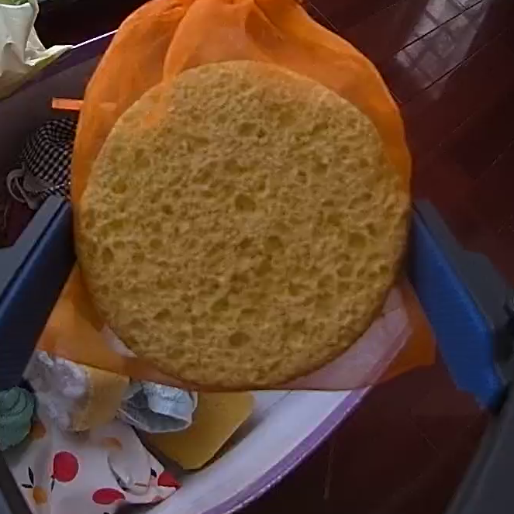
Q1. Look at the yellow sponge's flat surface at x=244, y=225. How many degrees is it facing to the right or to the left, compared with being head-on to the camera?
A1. 3° to the left

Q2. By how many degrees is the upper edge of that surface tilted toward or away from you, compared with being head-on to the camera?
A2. 6° away from me

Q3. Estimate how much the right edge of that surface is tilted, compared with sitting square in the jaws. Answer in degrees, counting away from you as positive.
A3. -3

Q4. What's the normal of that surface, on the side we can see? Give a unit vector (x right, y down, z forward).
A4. [-0.02, -0.03, -1.00]

